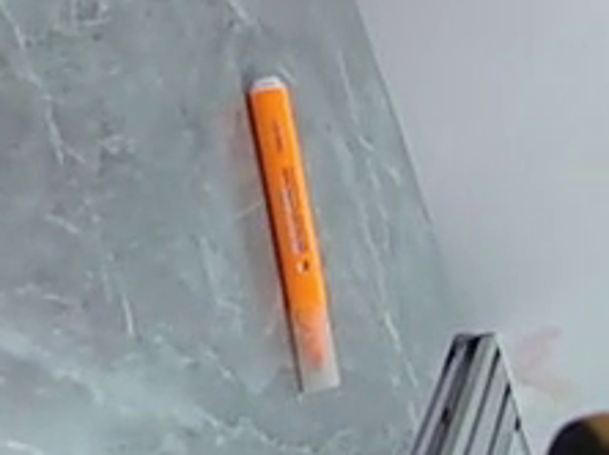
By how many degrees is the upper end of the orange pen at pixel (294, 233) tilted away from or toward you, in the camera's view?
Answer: Away by 7 deg
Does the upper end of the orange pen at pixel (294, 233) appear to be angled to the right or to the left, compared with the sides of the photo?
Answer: Left
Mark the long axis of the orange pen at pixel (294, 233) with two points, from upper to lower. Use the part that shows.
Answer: (265, 76) and (321, 389)
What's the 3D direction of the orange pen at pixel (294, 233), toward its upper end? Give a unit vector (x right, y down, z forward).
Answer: (-0.19, -0.97, 0.13)
